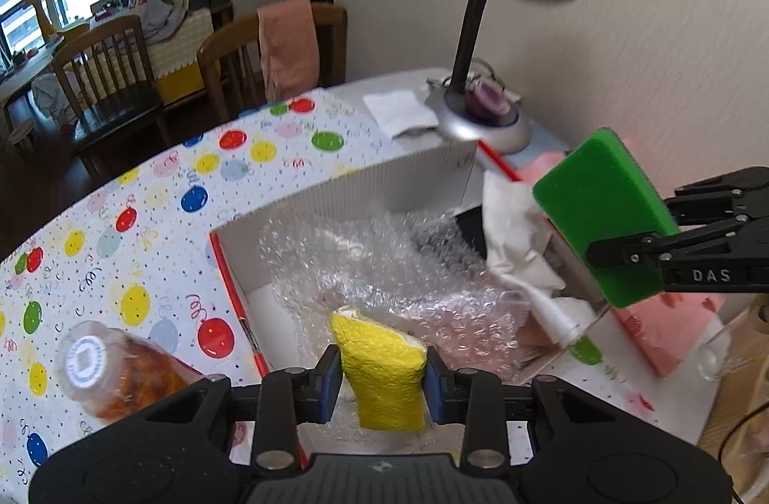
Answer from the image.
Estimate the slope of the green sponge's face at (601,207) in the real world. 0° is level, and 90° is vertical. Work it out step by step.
Normal (right, down, forward): x=-0.74, y=0.30, z=-0.60
Up: x=0.06, y=-0.56, z=-0.82
Result: 74°
